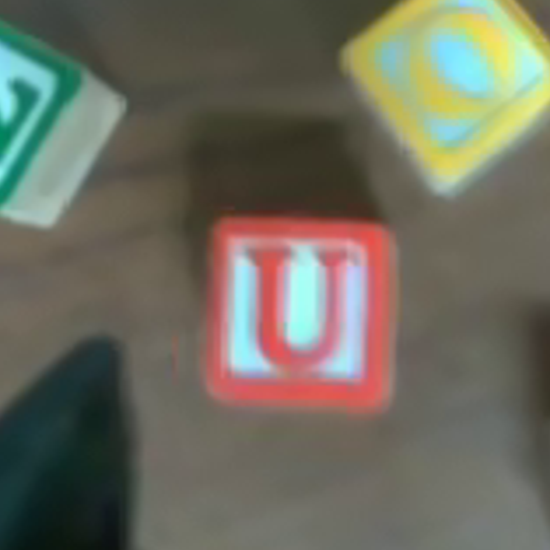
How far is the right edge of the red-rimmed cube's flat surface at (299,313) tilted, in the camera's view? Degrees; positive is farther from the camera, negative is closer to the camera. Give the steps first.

Normal (right, down, forward): (-0.12, -0.06, -0.99)
Result: -6

